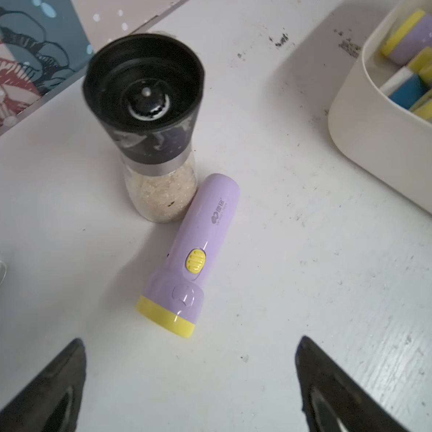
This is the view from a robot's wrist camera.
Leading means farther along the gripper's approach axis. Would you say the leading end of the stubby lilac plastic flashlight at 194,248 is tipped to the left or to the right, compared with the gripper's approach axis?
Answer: Right
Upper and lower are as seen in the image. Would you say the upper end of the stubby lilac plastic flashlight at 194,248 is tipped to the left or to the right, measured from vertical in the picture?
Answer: Right
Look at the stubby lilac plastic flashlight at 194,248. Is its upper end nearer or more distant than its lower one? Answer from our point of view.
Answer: More distant
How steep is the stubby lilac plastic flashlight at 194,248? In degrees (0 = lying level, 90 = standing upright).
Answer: 2°
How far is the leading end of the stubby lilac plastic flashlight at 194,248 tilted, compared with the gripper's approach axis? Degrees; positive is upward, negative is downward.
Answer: 39
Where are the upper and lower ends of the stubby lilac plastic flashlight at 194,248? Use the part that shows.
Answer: 225,175 and 161,326
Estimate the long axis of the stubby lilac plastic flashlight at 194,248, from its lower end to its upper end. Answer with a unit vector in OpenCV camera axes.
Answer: [0.37, -0.84, 0.39]
